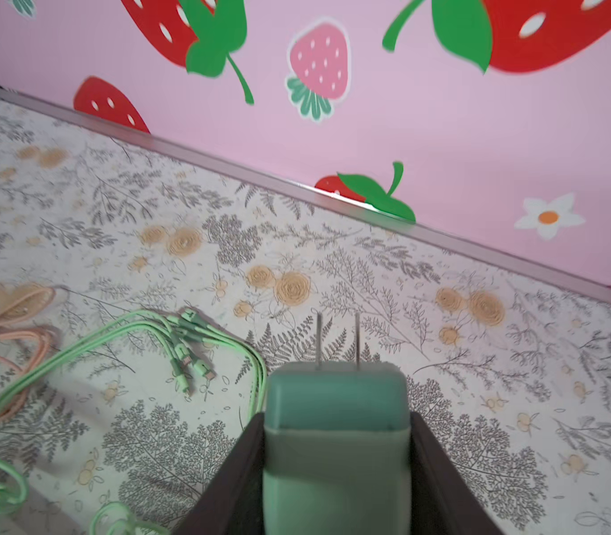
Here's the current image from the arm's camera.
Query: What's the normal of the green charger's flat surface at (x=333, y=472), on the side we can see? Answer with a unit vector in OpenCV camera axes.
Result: x=-0.14, y=-0.01, z=-0.99
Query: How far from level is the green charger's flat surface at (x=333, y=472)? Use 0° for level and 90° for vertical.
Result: 30°
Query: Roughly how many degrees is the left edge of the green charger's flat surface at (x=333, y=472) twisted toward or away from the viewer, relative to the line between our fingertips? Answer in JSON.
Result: {"direction": "away", "degrees": 2}
